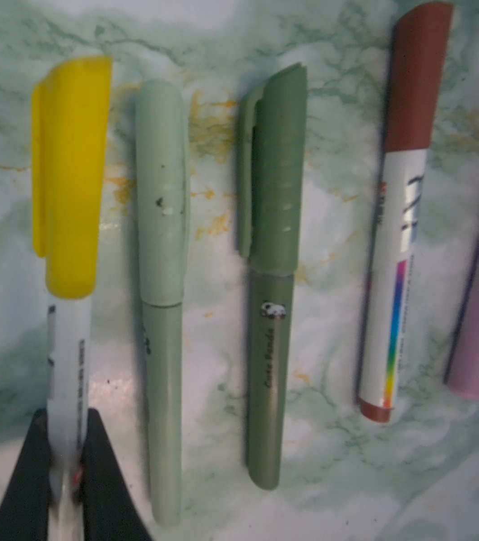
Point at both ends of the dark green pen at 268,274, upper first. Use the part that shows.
271,70 and 266,489
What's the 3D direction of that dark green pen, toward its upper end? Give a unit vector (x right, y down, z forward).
[0.01, -0.96, -0.29]
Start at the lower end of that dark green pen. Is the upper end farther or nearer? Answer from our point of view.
nearer
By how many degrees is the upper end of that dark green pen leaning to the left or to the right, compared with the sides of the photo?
1° right
